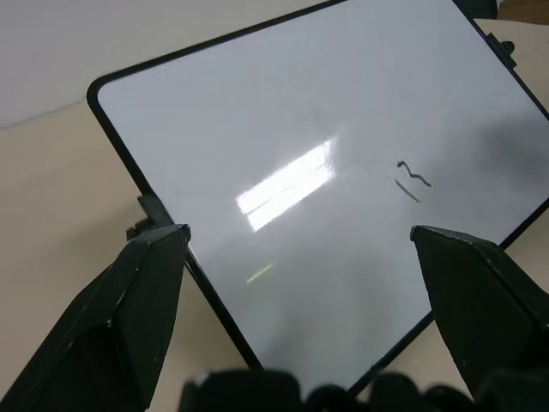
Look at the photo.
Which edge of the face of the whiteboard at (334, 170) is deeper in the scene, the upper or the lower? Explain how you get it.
Normal (right, down, forward): x=0.28, y=-0.29, z=-0.91
Result: The upper edge

